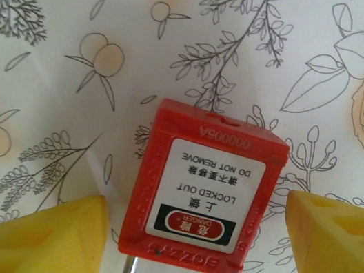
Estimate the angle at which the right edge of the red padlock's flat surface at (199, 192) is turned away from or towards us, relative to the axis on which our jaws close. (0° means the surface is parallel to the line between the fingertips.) Away from us by 2 degrees.
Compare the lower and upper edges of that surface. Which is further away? The lower edge.
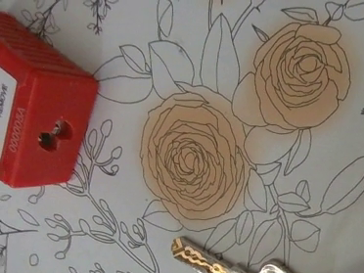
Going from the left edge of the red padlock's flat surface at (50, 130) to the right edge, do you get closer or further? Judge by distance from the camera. Further.
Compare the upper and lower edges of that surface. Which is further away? The lower edge.
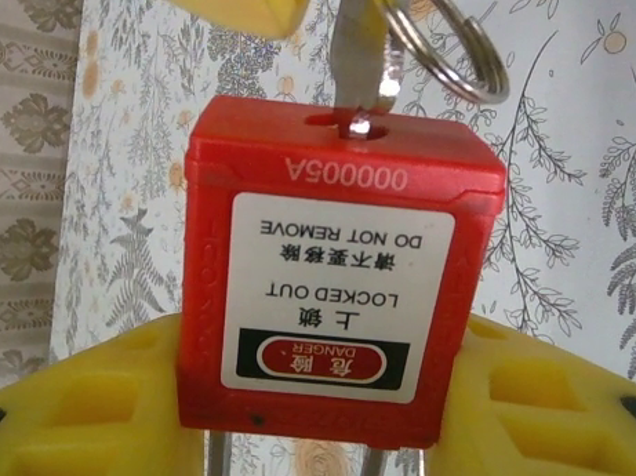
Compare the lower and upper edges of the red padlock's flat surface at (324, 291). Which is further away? The lower edge.
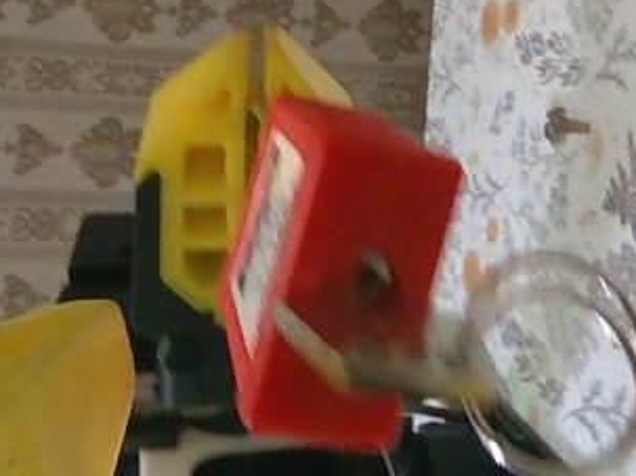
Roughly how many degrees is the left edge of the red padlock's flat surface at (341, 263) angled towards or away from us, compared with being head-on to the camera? Towards us by 2 degrees.
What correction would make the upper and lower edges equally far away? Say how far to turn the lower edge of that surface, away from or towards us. Turn it towards us by 20 degrees.
